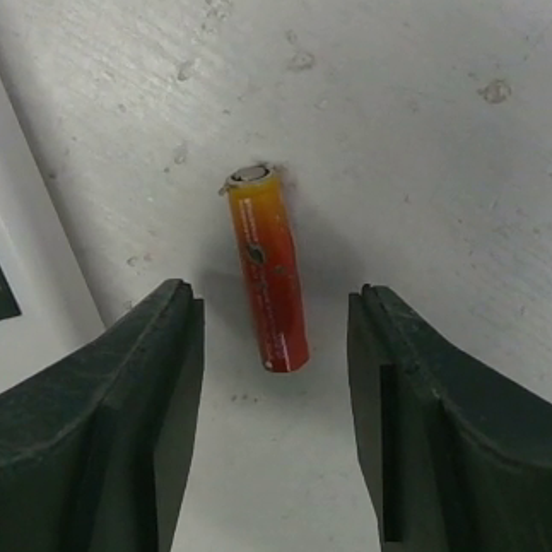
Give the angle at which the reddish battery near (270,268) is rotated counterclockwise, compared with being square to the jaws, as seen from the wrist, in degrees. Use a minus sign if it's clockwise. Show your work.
Ends: upper (250,166); lower (290,372)
Axis, lower to upper (right, down, forward): [-0.17, -0.87, -0.46]
Fingers: [0.01, -0.82, 0.57]
Result: 11
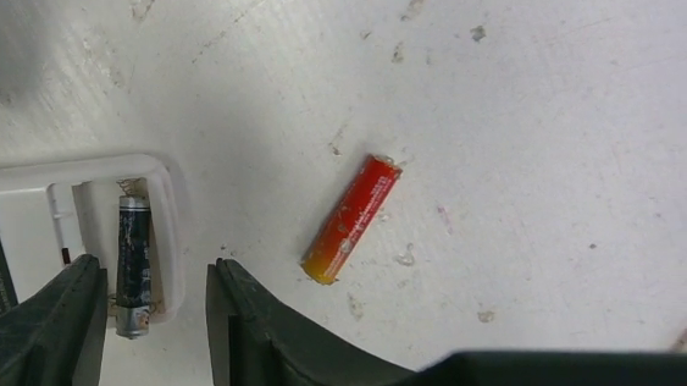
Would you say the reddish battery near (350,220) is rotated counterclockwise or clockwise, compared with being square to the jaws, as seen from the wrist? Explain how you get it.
Ends: upper (388,158); lower (312,278)
Axis, lower to upper (right, down, forward): [0.50, -0.85, -0.17]
Fingers: [-0.21, -0.76, 0.62]
Result: Clockwise
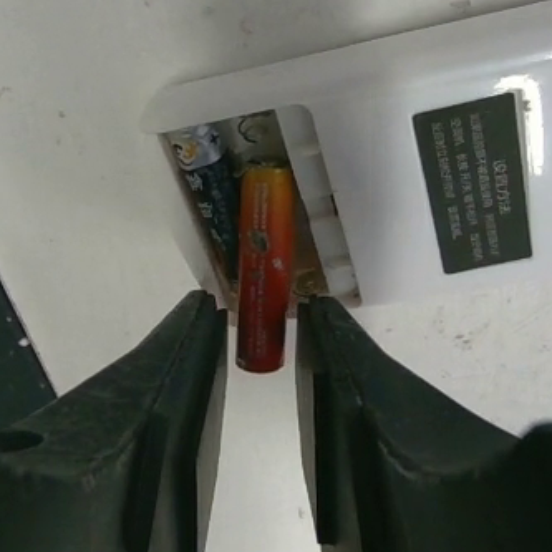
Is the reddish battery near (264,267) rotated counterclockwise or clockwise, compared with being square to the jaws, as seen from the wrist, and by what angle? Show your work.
Ends: upper (269,165); lower (260,371)
Axis, lower to upper (right, down, forward): [0.05, -0.90, -0.42]
Fingers: [0.00, -0.81, 0.58]
Result: Clockwise by 3 degrees
